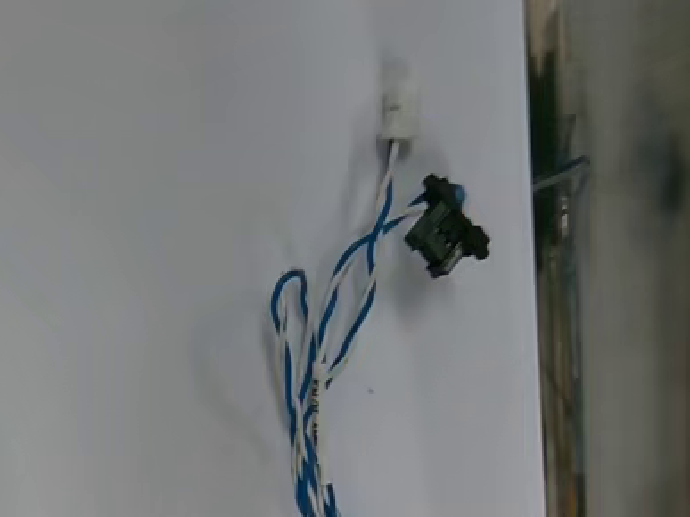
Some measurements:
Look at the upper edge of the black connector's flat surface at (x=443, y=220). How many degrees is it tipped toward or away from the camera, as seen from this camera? 0 deg
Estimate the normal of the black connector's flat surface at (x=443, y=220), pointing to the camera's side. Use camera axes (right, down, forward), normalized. [0.02, 0.05, -1.00]
